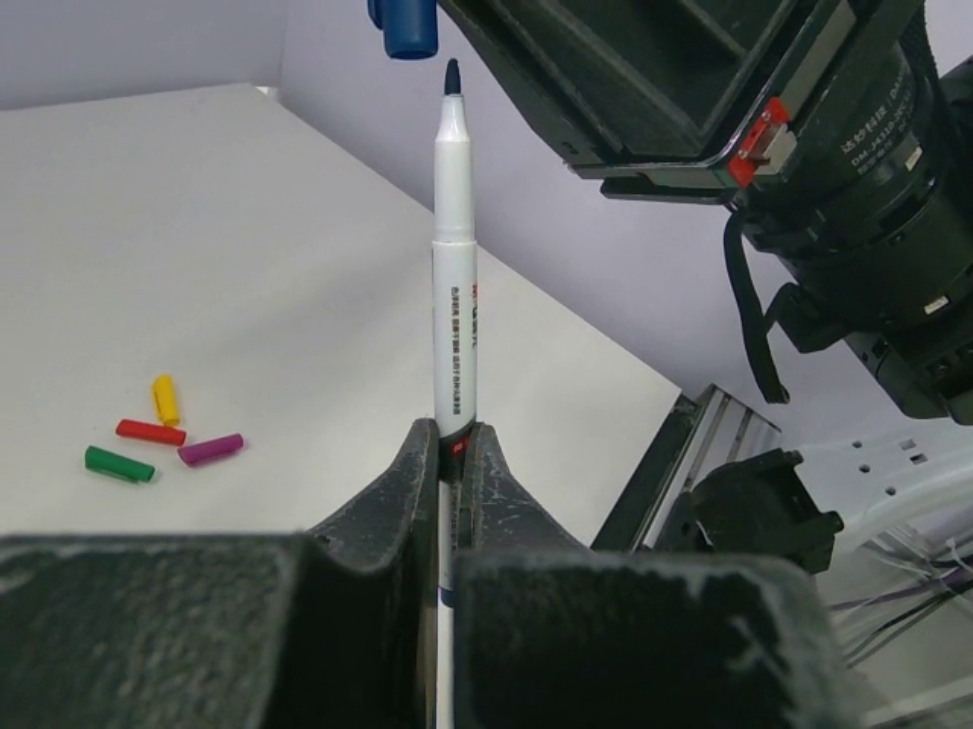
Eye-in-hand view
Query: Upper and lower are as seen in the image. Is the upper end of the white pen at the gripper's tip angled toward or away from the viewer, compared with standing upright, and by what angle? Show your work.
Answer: Ends: upper column 458, row 60; lower column 449, row 602
Axis, lower to upper (right, down, forward): x=0.03, y=-0.96, z=-0.28
Up: x=0.35, y=-0.68, z=-0.65
Result: 24° away
